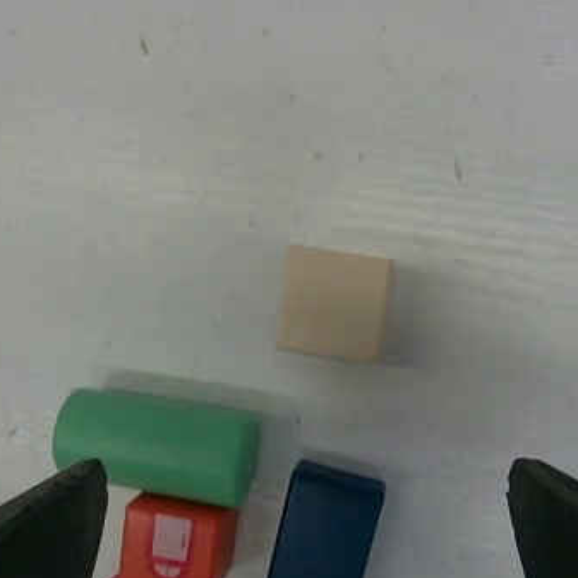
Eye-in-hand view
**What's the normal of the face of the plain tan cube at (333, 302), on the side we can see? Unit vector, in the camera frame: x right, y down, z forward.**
(-0.15, 0.05, -0.99)

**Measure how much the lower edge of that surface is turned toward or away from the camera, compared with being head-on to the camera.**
4 degrees away from the camera.

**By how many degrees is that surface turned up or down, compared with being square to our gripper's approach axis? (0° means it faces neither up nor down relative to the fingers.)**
39 degrees up.

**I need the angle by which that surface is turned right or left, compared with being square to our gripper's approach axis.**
8 degrees left.

